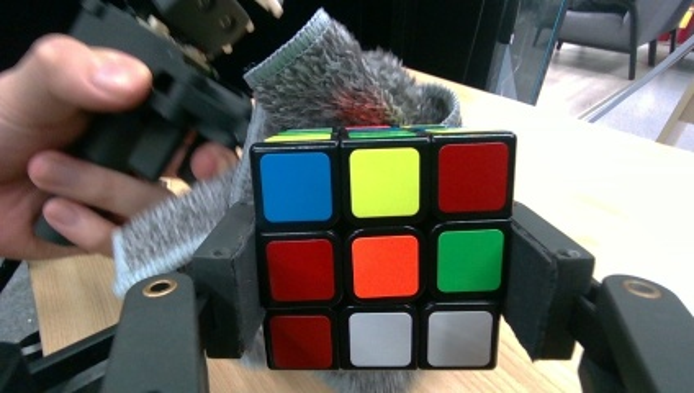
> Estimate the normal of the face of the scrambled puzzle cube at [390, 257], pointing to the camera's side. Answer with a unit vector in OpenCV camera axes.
(0.01, 0.19, -0.98)
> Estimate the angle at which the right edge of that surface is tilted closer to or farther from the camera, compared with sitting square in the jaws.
0 degrees
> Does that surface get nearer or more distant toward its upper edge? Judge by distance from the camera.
nearer
